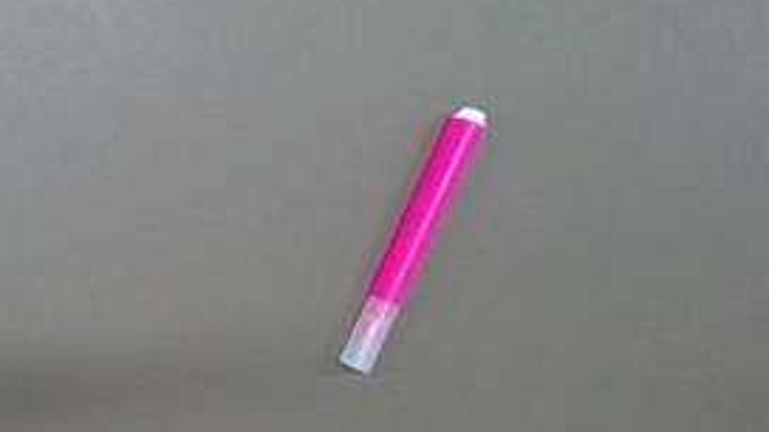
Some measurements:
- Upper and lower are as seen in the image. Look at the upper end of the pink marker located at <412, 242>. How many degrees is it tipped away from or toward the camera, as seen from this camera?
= away by 1°
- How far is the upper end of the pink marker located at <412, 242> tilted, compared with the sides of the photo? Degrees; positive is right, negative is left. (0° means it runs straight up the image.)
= 25
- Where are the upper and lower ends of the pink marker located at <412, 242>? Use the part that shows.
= <474, 109> and <352, 369>
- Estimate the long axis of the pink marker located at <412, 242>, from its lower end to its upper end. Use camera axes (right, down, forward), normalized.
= x=0.38, y=-0.92, z=0.02
